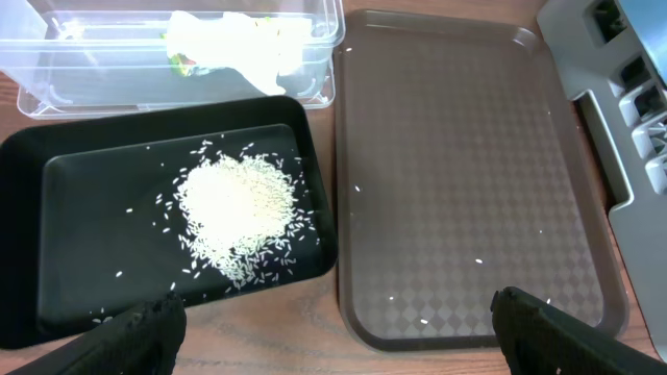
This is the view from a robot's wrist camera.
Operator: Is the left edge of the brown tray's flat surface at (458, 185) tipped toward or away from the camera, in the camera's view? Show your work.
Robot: Normal (right, down, forward): (0.12, -0.35, -0.93)
Result: Toward.
